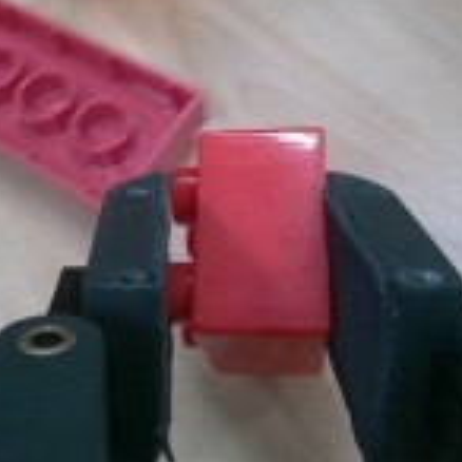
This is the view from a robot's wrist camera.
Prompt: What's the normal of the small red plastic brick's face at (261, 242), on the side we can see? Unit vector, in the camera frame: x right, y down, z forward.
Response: x=-0.01, y=-0.29, z=-0.96

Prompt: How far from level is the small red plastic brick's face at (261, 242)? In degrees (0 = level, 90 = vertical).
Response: 9°

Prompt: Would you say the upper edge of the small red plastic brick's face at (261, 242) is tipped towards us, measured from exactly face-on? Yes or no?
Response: no

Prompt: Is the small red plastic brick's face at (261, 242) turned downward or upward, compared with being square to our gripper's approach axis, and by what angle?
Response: up by 38°

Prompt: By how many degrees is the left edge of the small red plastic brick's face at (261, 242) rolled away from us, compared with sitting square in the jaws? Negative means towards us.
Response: 4

